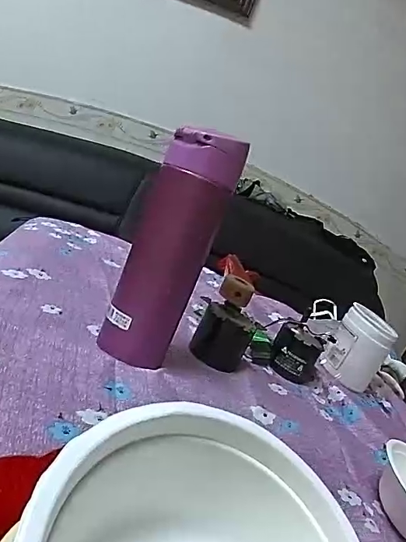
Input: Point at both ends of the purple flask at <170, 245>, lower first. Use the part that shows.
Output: <126, 363> and <212, 128>
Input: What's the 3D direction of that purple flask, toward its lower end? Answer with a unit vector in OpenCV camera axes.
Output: x=-0.38, y=0.92, z=0.10
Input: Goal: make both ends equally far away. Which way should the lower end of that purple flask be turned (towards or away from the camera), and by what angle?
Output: turn it towards the camera by 5 degrees
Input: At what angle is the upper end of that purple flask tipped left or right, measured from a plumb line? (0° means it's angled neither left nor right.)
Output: left by 3 degrees
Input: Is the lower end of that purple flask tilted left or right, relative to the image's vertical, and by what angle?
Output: left by 20 degrees
